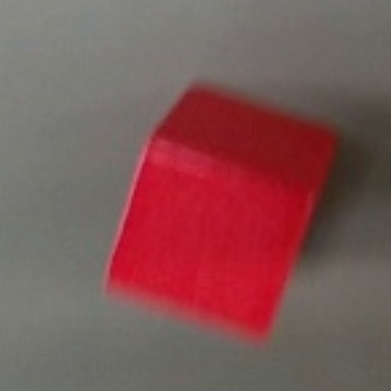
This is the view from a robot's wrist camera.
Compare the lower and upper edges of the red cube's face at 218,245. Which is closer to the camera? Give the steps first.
Normal (right, down, forward): x=-0.23, y=0.38, z=-0.89
Result: the upper edge
